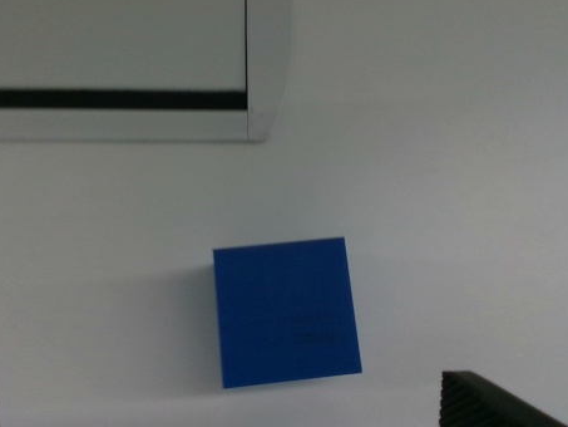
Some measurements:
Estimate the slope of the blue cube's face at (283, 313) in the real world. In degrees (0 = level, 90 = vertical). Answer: 1 degree.
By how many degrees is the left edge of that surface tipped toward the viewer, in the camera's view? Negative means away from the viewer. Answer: 1
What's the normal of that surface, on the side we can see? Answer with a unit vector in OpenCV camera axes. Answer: [0.01, -0.13, -0.99]
